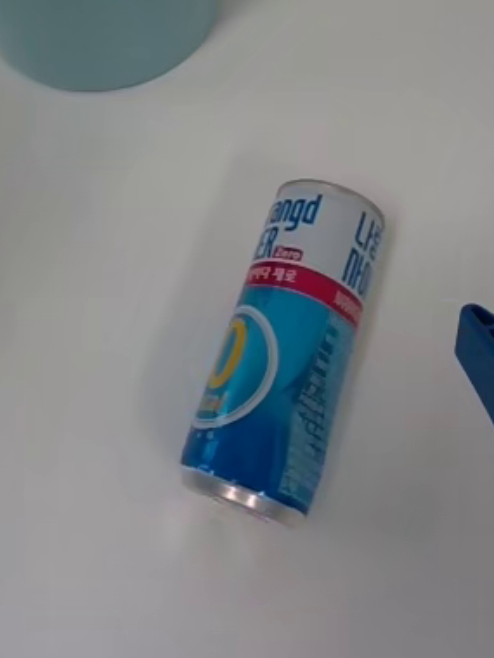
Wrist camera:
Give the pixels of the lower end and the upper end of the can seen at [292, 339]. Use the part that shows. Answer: [241, 508] and [338, 184]
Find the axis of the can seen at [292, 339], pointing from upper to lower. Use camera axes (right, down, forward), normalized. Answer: (-0.32, 0.92, -0.23)
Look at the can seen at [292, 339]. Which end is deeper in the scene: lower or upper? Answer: upper
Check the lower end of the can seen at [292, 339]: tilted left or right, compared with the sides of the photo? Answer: left
